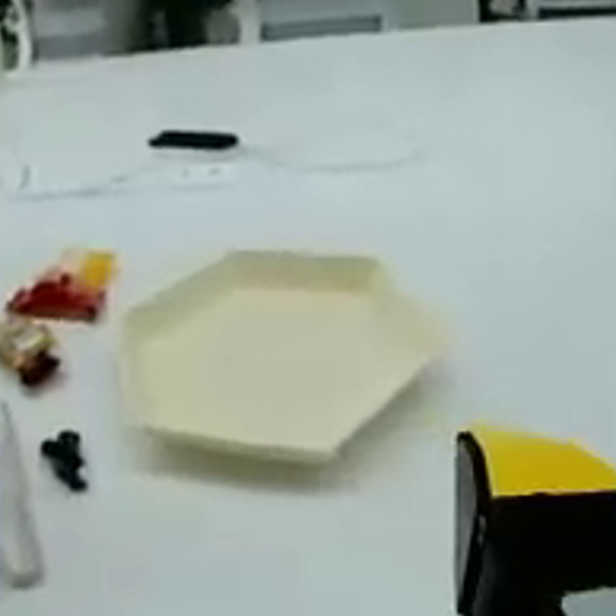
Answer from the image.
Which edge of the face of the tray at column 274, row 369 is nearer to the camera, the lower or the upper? The lower edge.
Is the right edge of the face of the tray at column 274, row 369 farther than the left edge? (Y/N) N
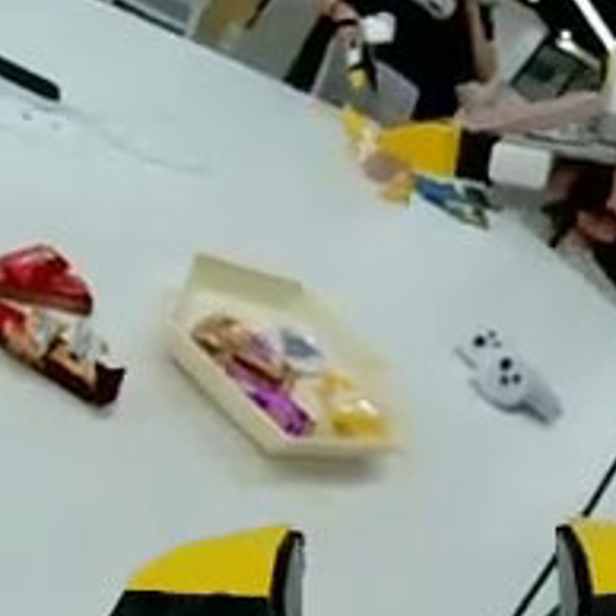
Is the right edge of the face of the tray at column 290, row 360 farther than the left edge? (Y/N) Y
